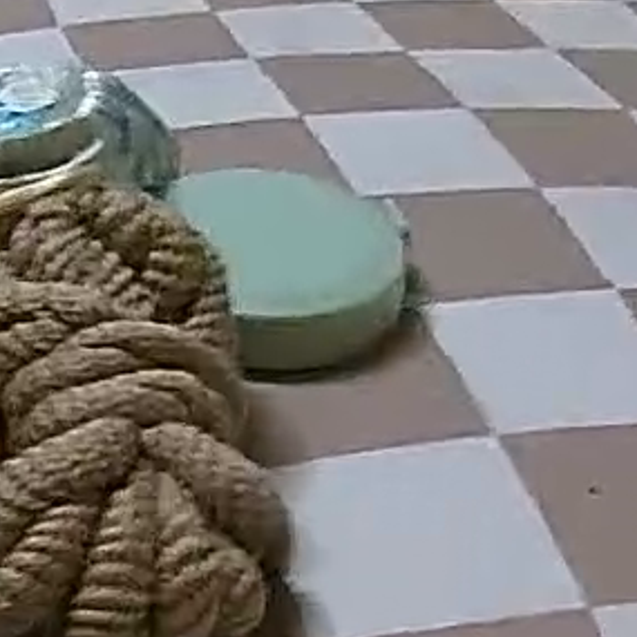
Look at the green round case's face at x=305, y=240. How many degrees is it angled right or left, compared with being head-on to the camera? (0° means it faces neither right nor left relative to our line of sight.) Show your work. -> Normal (right, down, forward): x=0.05, y=-0.81, z=-0.59
Result: 4 degrees right.
